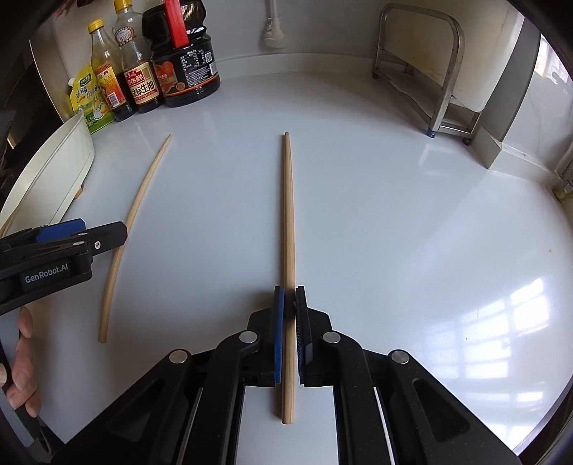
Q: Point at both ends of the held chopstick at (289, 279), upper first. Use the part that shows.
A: (287, 132) and (290, 424)
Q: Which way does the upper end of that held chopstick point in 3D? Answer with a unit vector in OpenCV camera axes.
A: x=-0.01, y=-0.86, z=0.51
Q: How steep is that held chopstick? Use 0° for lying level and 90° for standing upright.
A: 0°
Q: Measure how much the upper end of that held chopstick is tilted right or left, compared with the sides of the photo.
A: 1° left
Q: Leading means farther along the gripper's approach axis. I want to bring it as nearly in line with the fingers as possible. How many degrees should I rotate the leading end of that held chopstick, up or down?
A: Turn it 47° down
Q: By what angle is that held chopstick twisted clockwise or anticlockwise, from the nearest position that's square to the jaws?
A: 1° anticlockwise
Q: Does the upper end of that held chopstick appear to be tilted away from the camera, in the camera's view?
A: Yep
